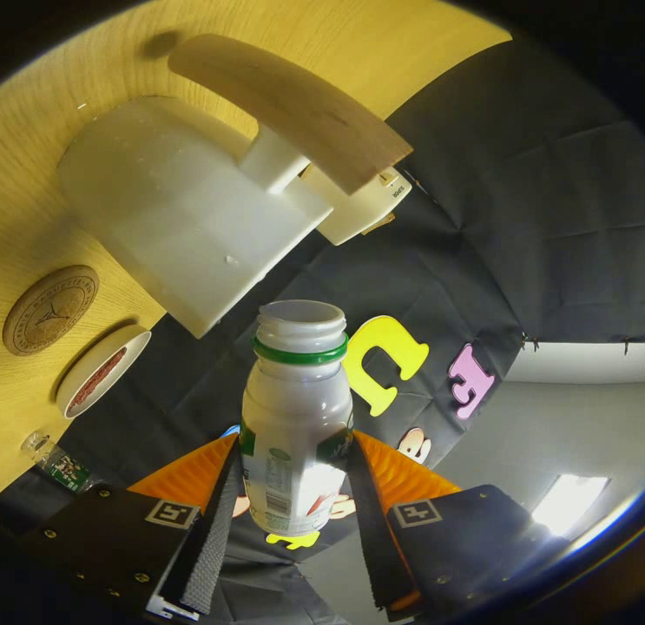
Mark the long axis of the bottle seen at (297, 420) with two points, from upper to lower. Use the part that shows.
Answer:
(305, 300) and (288, 536)
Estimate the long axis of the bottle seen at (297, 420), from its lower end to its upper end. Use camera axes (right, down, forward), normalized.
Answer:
[0.06, -0.99, -0.10]
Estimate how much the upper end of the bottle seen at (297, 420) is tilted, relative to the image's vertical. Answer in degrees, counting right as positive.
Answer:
4
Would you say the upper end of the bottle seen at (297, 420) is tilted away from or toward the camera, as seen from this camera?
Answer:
toward the camera
